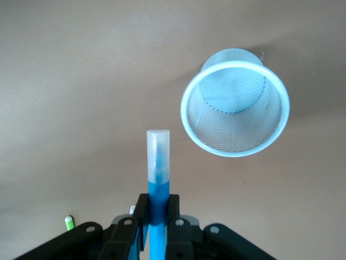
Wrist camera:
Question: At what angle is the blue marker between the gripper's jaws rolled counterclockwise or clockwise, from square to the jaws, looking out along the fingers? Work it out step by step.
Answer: Ends: lower (158, 259); upper (158, 130)
Axis, upper to lower (right, down, forward): x=-0.01, y=0.98, z=0.18
Fingers: x=0.00, y=-0.11, z=0.99
Result: 1 deg clockwise

